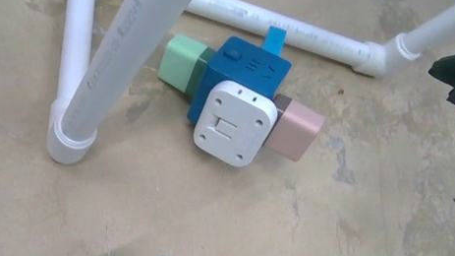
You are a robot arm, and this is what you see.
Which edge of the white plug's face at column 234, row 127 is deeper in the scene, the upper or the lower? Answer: the lower edge
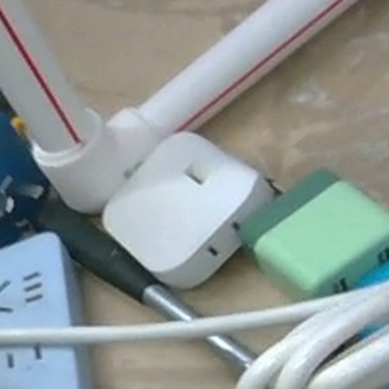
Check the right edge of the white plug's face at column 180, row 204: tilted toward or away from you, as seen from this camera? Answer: toward me
